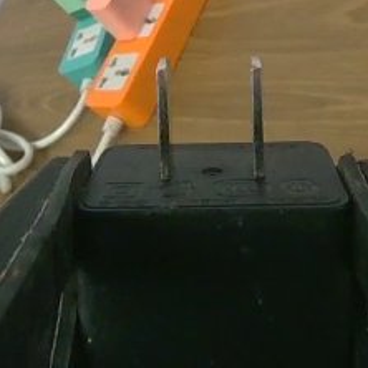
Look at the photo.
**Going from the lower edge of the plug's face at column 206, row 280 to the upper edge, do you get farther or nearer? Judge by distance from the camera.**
nearer

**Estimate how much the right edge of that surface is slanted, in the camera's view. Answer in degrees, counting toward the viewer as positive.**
1

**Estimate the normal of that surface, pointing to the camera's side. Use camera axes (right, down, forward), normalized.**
(-0.05, 0.44, -0.90)

